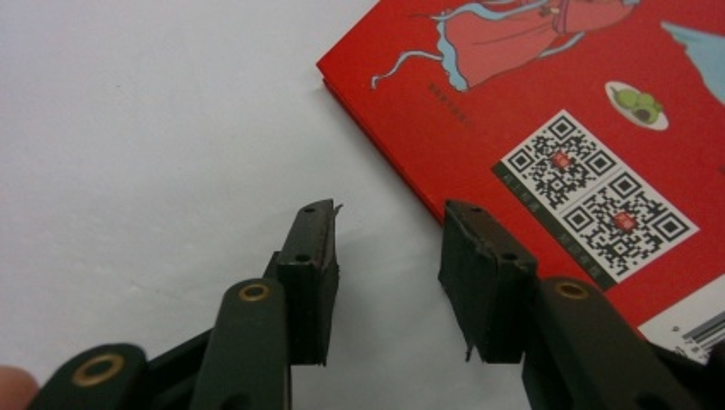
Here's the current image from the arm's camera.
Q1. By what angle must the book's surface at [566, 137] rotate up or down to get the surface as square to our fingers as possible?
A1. Turn it down by 26°.

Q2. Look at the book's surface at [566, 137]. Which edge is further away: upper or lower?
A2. The upper edge.

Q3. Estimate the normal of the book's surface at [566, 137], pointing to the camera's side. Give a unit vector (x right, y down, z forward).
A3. x=-0.46, y=-0.13, z=-0.88

